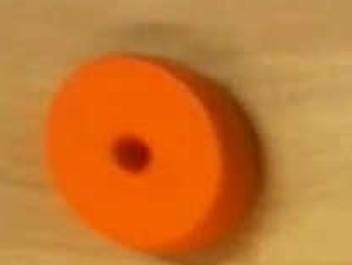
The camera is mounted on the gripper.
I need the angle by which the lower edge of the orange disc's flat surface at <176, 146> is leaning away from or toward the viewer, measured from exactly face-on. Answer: 1° toward the viewer.
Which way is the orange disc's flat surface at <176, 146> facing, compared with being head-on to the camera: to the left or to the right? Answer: To the left.
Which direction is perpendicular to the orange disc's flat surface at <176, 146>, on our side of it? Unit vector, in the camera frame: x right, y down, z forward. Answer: x=-0.59, y=-0.02, z=-0.81
